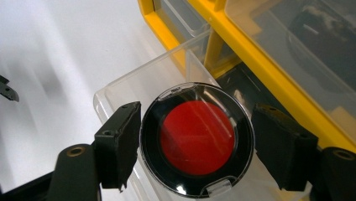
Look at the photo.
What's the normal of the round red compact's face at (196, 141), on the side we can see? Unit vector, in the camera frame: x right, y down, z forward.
(-0.01, -0.28, -0.96)
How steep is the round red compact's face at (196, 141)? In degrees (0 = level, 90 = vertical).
4°
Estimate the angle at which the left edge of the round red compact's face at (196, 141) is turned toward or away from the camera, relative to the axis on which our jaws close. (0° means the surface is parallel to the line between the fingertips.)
1° away
